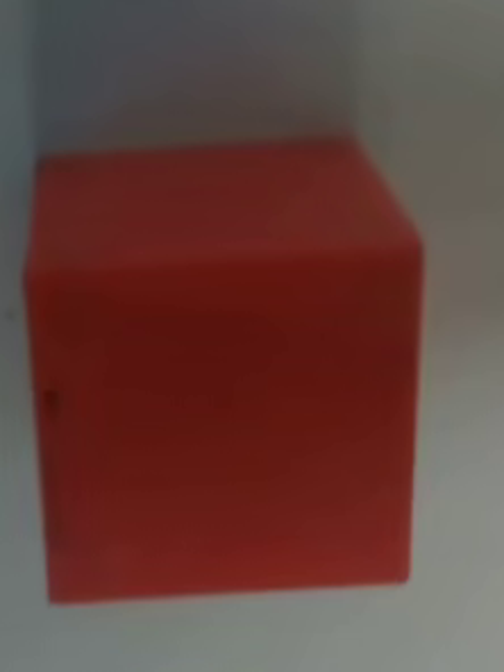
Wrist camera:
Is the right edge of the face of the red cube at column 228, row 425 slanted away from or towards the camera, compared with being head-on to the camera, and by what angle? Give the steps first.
Normal (right, down, forward): (0.14, 0.38, -0.91)
Result: away by 8°

